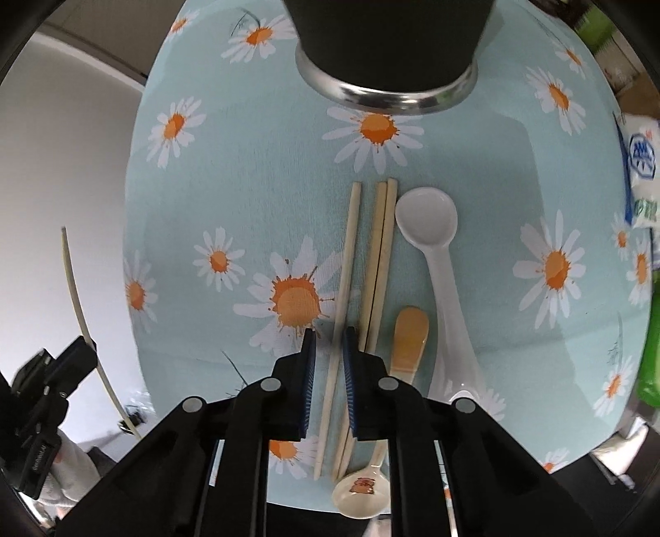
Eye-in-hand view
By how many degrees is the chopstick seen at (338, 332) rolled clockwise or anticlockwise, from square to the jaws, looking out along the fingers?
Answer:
7° clockwise
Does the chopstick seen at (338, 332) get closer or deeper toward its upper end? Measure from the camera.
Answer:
closer
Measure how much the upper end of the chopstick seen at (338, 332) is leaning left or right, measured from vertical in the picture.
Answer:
8° right
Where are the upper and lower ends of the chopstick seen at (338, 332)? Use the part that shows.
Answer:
(356, 181) and (315, 479)
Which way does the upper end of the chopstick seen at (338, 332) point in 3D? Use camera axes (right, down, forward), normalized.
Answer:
[0.12, -0.99, -0.07]
